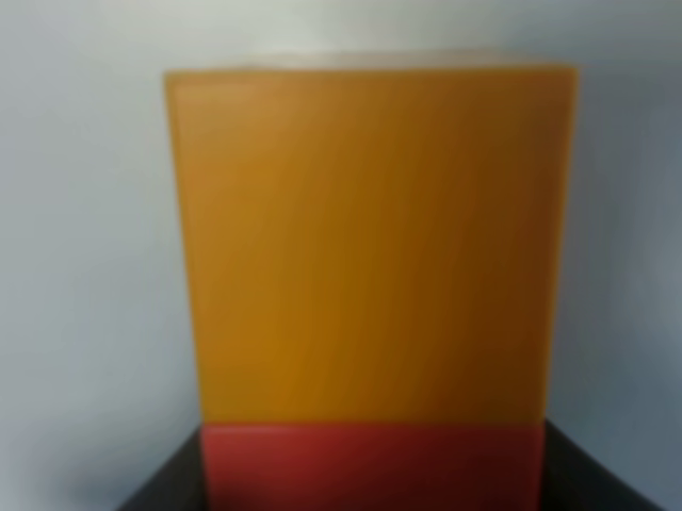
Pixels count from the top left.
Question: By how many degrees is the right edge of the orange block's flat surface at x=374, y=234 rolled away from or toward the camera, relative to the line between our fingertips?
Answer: toward by 3 deg

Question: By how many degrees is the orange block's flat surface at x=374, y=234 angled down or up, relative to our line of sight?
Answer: down by 17 deg

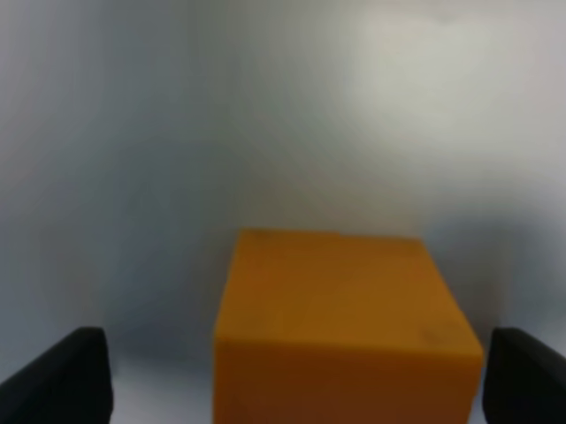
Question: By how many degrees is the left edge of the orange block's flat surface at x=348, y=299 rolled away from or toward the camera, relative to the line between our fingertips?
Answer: toward by 4 deg

